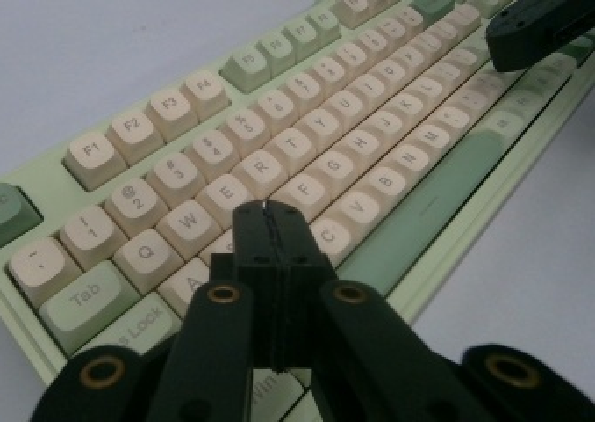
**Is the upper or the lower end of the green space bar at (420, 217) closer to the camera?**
the lower end

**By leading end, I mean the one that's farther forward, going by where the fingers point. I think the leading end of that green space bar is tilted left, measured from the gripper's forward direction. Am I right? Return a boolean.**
false

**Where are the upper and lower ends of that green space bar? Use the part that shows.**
(496, 134) and (354, 290)

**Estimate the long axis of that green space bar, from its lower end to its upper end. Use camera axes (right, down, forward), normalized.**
(0.64, -0.56, 0.53)

